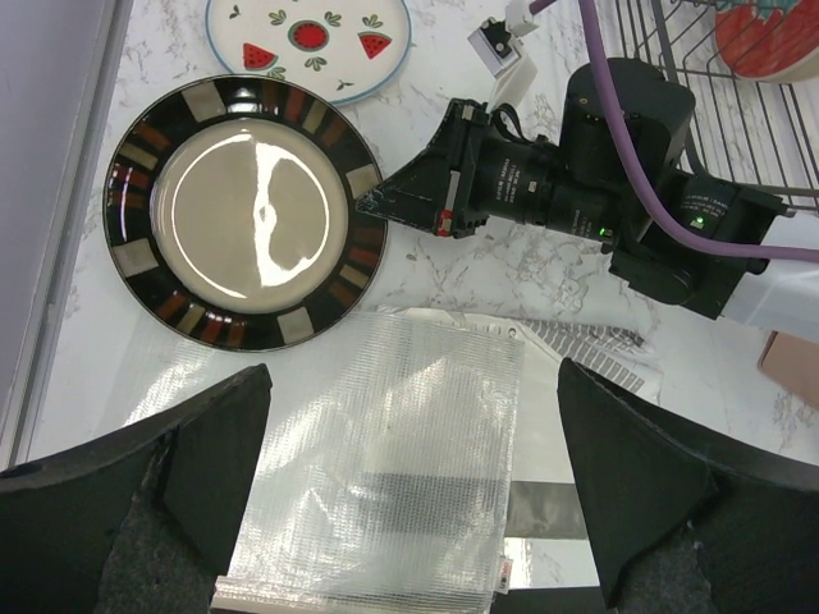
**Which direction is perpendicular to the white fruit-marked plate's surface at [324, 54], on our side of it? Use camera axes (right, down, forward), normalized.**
[0.12, -0.29, -0.95]

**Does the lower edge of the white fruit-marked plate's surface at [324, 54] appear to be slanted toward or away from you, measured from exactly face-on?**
Toward.

